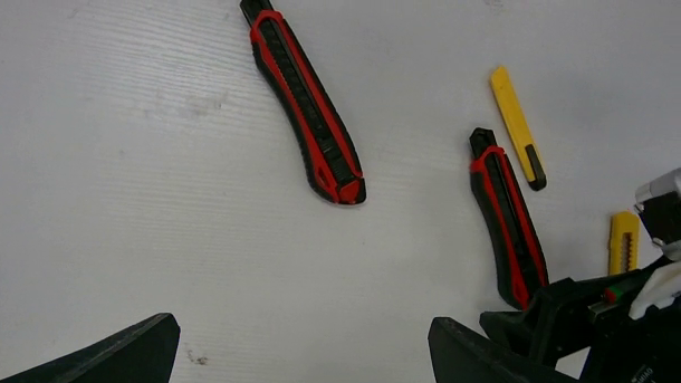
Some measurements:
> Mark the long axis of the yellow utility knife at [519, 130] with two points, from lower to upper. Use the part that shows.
[540, 189] and [496, 68]
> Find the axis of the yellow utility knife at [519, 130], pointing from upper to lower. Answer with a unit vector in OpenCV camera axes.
[0.44, 0.89, 0.09]
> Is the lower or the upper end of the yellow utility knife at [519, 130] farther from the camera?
lower
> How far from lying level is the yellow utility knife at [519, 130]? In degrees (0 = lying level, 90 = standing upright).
1°
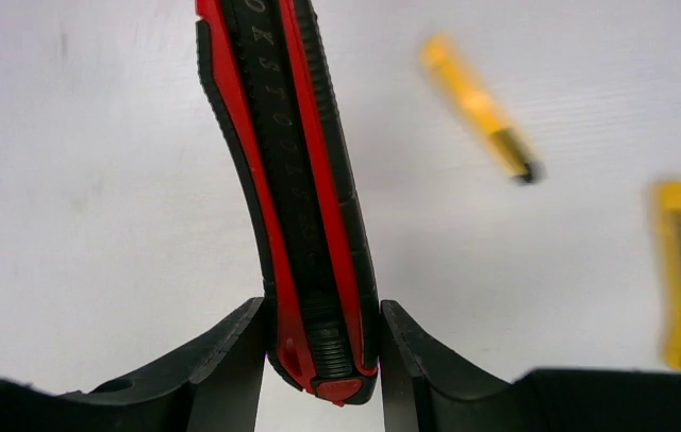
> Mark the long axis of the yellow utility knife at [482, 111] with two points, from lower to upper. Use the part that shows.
[533, 181] and [429, 39]
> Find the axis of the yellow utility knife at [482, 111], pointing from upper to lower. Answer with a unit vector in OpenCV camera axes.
[0.65, 0.75, 0.13]
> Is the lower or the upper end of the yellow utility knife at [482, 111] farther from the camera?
lower
